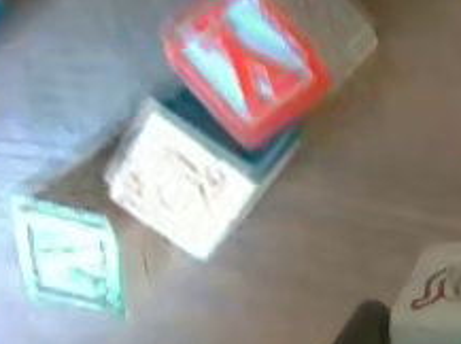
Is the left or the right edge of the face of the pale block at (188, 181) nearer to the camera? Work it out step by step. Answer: Normal (right, down, forward): [-0.45, 0.47, -0.76]
Result: The right edge
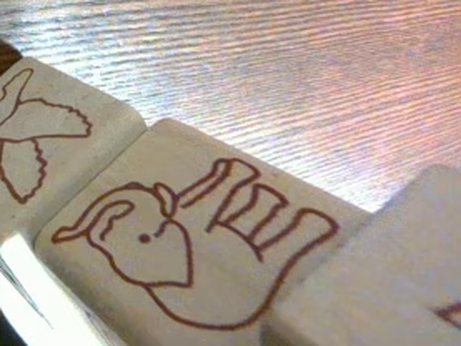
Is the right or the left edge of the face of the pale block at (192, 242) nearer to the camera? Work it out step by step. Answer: Normal (right, down, forward): [-0.12, -0.56, -0.82]
Result: The right edge
